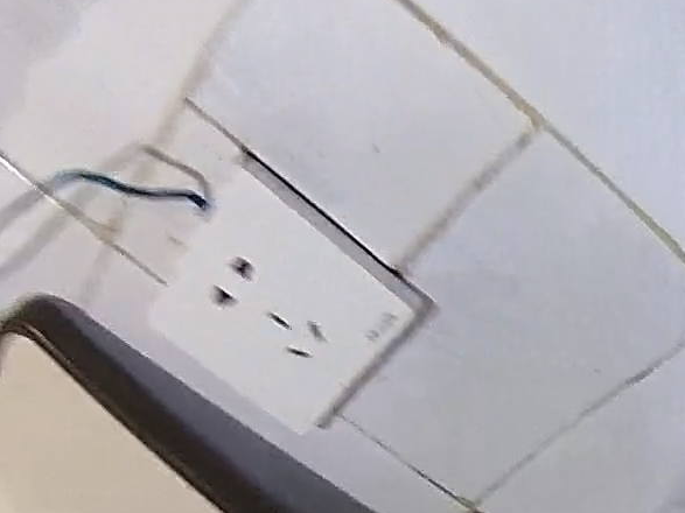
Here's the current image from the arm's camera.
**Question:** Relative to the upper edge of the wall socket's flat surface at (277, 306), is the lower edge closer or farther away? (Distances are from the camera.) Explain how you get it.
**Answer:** Normal (right, down, forward): [-0.38, 0.46, -0.80]
Result: farther away

